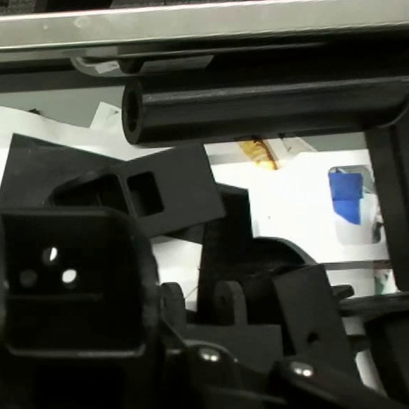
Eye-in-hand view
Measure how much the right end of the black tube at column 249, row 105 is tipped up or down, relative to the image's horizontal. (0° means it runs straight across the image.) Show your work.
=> Ends: right column 408, row 96; left column 122, row 113
Result: 3 degrees up.
